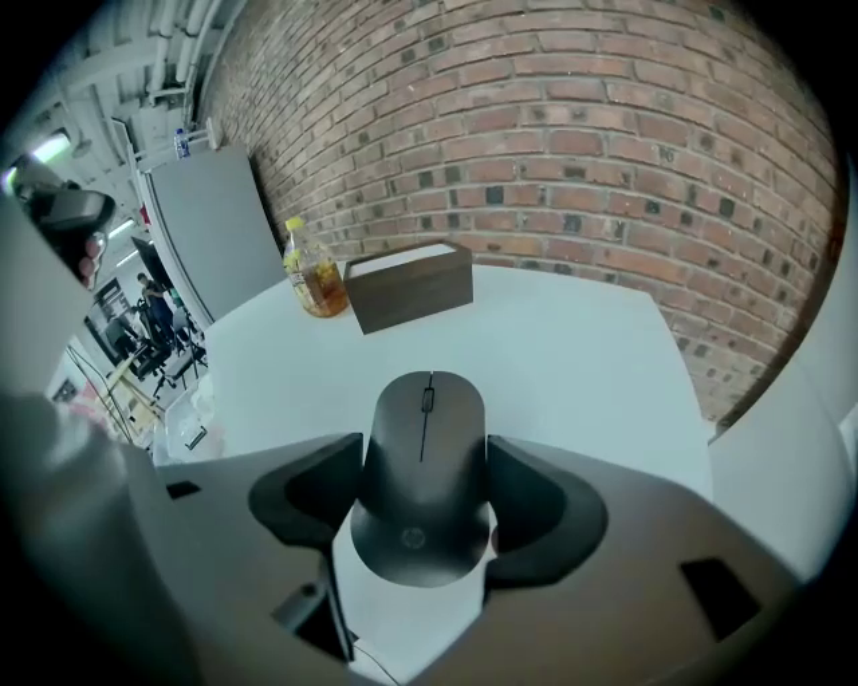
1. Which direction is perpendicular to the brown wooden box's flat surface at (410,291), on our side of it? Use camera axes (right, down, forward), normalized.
(0.30, 0.57, -0.77)
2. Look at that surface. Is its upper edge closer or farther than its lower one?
closer
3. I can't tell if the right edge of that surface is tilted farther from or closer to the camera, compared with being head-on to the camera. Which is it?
farther
